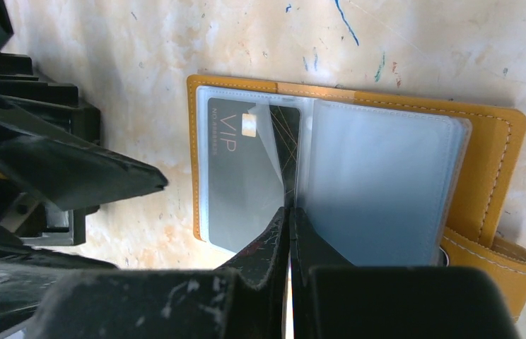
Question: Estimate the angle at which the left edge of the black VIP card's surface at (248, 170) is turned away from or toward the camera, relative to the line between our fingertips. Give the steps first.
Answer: Normal (right, down, forward): (-0.57, 0.20, -0.79)
Line between the fingertips: (0.99, 0.01, -0.11)
Result: 29 degrees away

